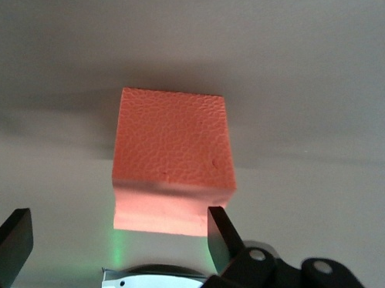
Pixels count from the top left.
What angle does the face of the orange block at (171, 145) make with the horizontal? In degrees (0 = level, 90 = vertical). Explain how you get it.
Normal (right, down, forward): (0.18, -0.59, -0.78)
Up: (0.03, 0.81, -0.59)
Result: 89°
